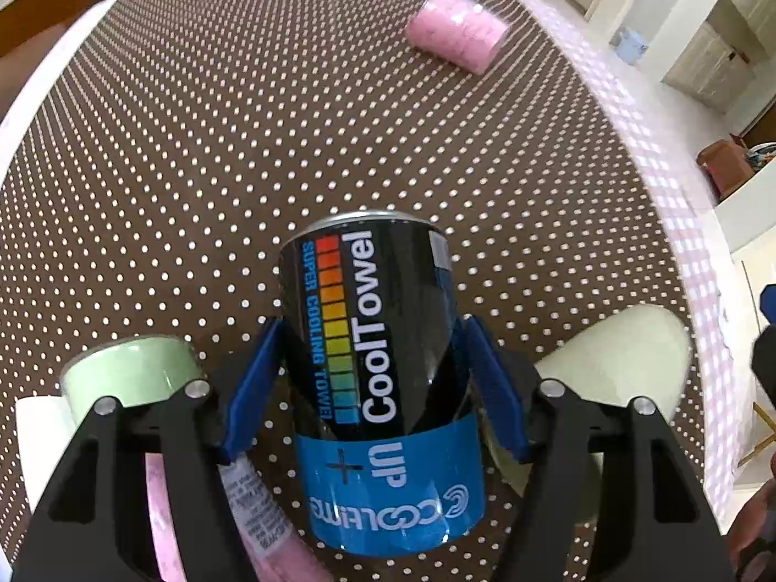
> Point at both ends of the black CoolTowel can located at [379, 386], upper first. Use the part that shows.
[359, 212] and [401, 554]
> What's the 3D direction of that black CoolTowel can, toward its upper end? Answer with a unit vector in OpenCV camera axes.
[-0.13, -0.97, 0.21]
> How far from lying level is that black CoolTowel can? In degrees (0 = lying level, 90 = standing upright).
3 deg
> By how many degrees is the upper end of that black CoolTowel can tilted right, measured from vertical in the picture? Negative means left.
-7
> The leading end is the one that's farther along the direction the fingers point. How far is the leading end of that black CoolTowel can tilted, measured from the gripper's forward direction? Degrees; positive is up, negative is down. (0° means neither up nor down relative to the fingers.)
53
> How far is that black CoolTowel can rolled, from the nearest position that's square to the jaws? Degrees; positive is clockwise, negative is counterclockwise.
-8
